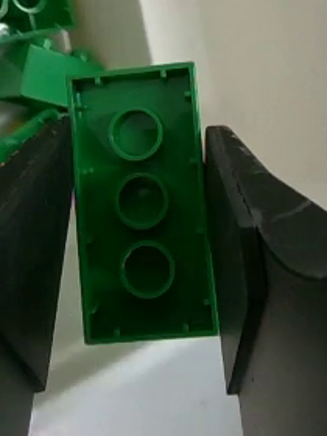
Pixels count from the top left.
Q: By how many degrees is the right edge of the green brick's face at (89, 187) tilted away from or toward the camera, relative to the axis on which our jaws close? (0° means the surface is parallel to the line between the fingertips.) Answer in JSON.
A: {"direction": "toward", "degrees": 2}
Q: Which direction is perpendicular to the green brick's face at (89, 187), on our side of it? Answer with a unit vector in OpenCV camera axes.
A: x=-0.06, y=0.02, z=-1.00
